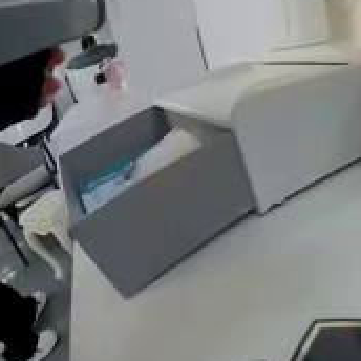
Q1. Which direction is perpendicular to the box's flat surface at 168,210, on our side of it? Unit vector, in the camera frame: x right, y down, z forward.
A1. [0.34, 0.21, -0.92]

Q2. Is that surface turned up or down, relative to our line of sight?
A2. down

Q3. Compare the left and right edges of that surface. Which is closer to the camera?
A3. left

